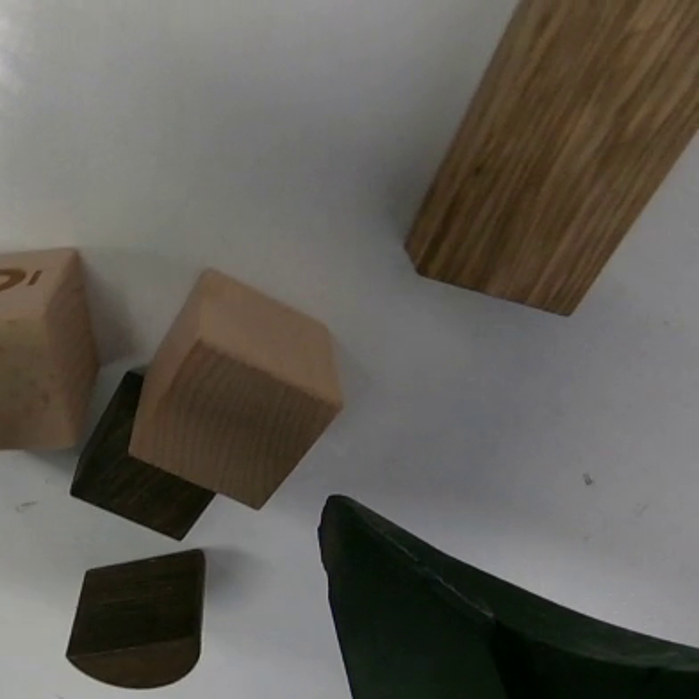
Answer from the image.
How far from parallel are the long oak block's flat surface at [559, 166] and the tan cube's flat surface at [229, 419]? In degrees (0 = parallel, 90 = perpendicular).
1 degree
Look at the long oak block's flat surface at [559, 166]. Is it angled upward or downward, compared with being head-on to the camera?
down
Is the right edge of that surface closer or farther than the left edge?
farther
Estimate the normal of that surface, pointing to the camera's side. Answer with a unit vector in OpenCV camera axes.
x=0.12, y=0.49, z=-0.86
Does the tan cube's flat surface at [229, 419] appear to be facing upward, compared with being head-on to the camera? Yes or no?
no
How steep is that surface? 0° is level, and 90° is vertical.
2 degrees
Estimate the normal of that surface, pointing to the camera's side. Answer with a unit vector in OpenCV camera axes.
x=0.13, y=0.47, z=-0.87
